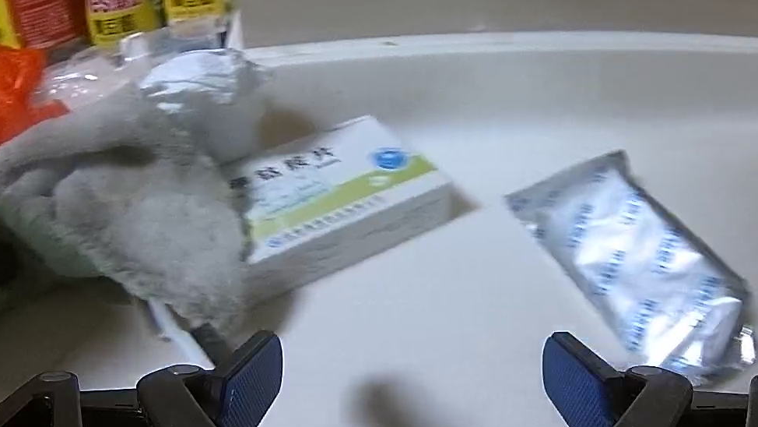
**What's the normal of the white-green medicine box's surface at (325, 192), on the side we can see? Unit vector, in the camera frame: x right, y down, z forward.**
[0.01, -0.76, -0.65]

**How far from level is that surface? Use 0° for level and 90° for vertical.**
2 deg

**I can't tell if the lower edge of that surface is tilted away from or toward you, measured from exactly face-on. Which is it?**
toward me

